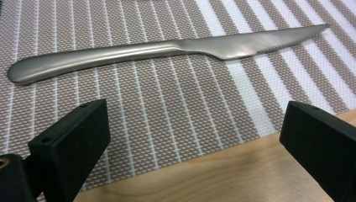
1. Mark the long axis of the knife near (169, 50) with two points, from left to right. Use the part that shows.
(4, 67) and (327, 35)
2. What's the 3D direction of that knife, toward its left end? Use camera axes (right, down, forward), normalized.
(-0.98, 0.13, -0.13)
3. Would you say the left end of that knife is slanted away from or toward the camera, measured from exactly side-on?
toward
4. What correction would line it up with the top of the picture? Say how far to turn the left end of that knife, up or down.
turn it 6° up
